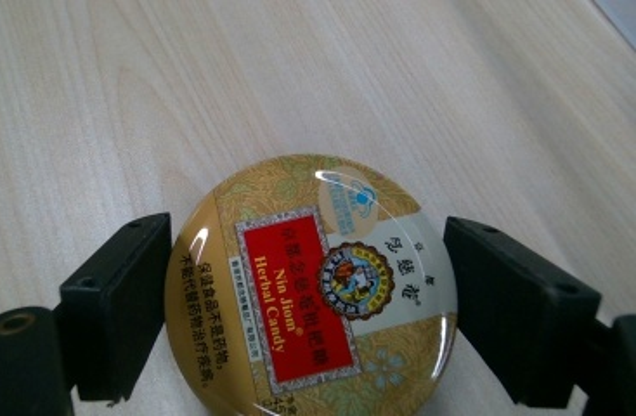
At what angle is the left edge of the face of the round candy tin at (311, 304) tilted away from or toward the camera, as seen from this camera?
5° toward the camera
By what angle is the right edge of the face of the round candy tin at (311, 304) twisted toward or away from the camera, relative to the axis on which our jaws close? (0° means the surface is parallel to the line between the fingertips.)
1° toward the camera
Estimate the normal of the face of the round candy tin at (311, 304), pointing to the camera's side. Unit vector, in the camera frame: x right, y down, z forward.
[0.11, -0.19, -0.98]
